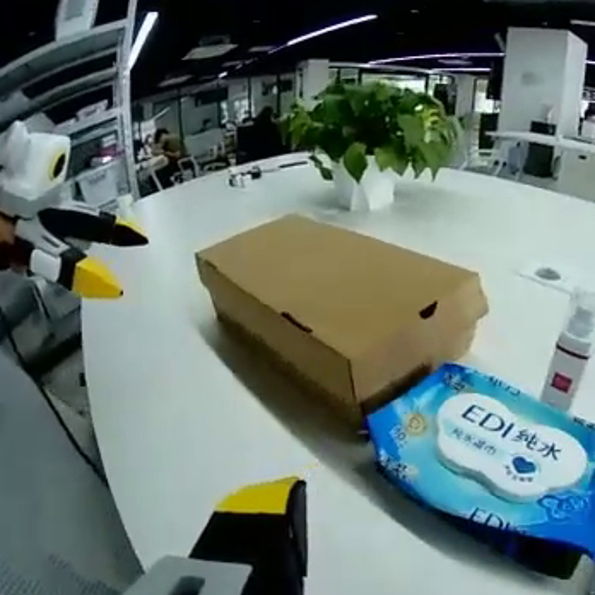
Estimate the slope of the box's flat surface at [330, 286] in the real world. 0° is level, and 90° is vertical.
2 degrees

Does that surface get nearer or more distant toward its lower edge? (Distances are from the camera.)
Nearer

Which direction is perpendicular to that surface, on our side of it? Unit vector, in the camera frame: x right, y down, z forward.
[-0.20, -0.84, -0.50]

